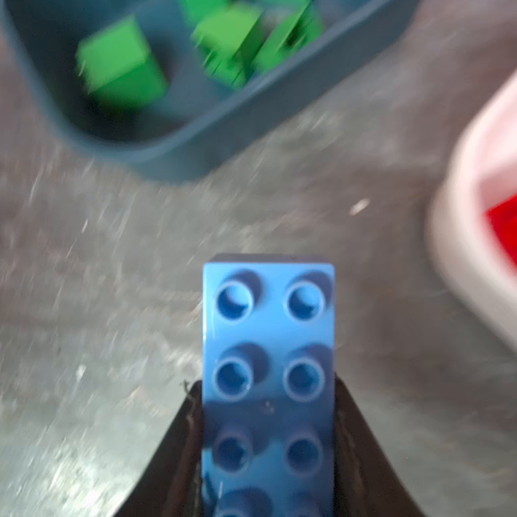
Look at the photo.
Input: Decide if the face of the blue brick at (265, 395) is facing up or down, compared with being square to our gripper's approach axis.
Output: up
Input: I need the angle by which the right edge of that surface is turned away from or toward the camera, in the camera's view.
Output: away from the camera by 2°
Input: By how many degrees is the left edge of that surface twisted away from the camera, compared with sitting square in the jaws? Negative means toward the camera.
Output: 0
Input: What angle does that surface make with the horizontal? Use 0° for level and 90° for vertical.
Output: 13°
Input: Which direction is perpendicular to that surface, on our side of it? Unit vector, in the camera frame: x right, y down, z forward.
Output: x=0.01, y=0.04, z=-1.00
